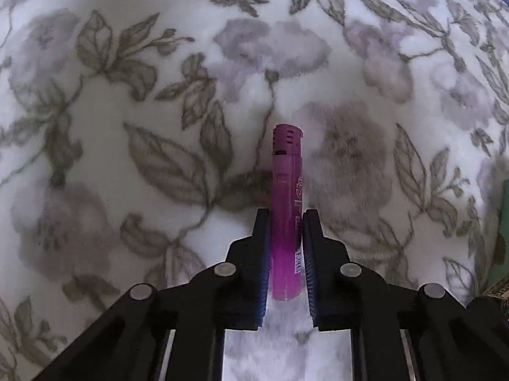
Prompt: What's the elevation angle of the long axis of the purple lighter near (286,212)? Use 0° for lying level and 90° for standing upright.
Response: 1 deg

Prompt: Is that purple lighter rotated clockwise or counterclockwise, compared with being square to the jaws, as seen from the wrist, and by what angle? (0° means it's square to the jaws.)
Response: clockwise by 1 deg

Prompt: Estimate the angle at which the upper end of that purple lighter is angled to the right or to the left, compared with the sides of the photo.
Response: to the right by 1 deg

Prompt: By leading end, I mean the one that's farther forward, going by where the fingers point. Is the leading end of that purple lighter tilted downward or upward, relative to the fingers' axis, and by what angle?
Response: upward by 61 deg

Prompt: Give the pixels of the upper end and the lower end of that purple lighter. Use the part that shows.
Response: (288,124) and (284,300)

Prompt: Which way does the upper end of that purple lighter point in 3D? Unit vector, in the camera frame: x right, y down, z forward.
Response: x=0.04, y=-1.00, z=0.07

